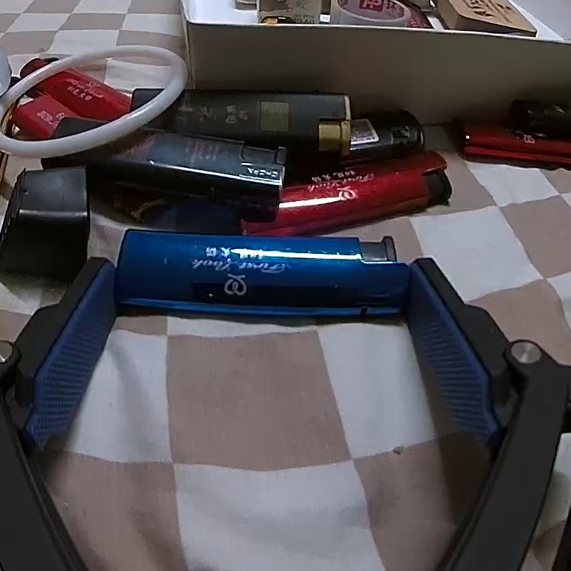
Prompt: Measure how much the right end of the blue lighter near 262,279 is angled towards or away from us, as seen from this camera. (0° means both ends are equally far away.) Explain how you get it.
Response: Ends: right 410,283; left 114,265
Axis, left to right (right, down, forward): x=1.00, y=0.05, z=0.08
Result: Away by 2 deg.

